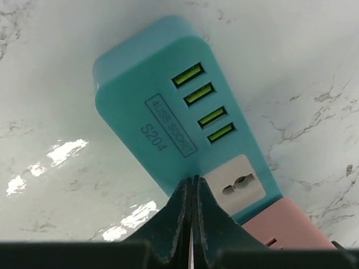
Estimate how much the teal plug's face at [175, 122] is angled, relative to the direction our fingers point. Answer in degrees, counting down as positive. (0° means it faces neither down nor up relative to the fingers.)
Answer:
-18
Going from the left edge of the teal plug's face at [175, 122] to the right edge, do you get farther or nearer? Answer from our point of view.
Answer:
farther
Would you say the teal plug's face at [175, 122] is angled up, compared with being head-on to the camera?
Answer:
no
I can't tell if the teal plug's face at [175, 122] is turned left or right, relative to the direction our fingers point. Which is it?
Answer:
right
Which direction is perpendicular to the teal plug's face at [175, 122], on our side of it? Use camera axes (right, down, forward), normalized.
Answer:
[0.23, 0.49, -0.84]
